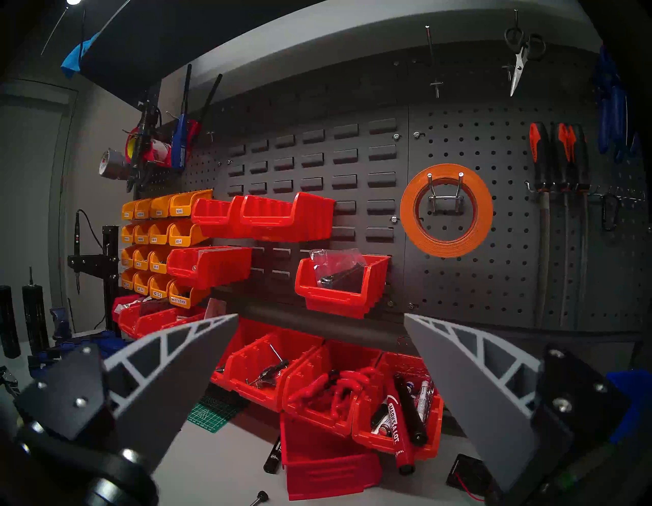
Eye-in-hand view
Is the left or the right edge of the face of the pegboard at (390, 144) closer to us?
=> The right edge.
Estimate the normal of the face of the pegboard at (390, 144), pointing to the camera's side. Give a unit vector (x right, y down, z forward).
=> [-0.43, 0.03, -0.90]
